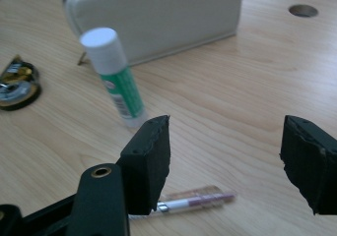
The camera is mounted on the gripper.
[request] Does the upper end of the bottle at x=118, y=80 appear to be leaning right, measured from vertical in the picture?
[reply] nope
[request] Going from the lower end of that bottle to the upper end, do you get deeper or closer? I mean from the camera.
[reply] closer
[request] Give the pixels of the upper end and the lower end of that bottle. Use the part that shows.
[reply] x=95, y=28 and x=138, y=126
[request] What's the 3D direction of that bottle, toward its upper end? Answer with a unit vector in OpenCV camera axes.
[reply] x=-0.17, y=-0.66, z=-0.73
